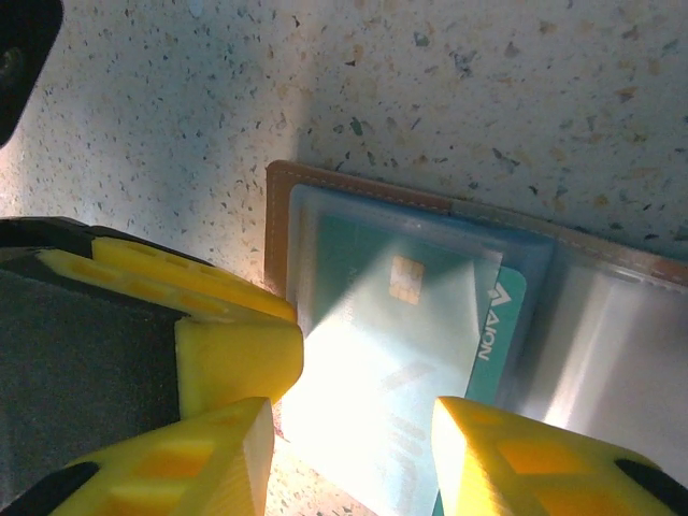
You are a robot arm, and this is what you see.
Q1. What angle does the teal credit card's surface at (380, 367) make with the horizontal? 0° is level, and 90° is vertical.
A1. 5 degrees

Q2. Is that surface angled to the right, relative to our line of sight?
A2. No

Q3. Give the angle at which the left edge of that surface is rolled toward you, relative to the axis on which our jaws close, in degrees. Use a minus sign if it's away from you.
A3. -38

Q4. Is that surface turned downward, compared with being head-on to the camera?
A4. Yes

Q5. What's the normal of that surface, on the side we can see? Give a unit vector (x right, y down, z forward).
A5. x=-0.63, y=0.22, z=-0.75

